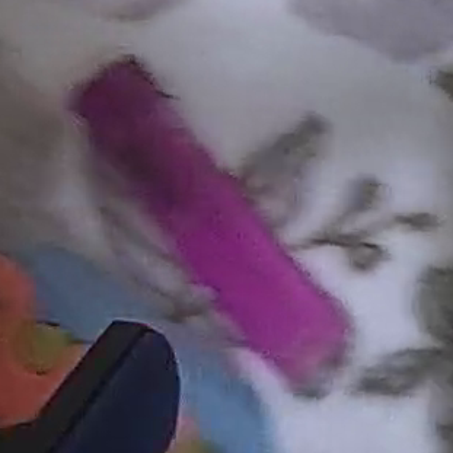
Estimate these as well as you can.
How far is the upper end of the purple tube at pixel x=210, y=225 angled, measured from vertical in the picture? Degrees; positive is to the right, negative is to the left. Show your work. Ends: upper x=99, y=70; lower x=330, y=373
Result: -37
